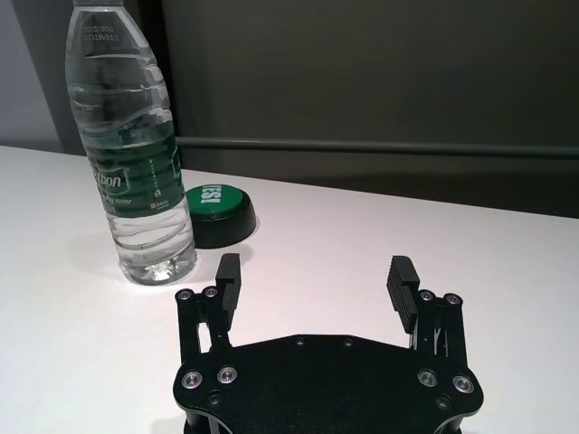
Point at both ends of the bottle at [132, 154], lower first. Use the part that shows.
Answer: [165, 283] and [93, 0]
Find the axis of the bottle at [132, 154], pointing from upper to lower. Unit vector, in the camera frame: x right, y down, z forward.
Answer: (0.03, 0.87, 0.48)
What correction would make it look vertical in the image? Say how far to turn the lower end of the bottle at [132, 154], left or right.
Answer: Turn it left by 14°.
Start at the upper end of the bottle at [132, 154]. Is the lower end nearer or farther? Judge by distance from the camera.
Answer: Farther.
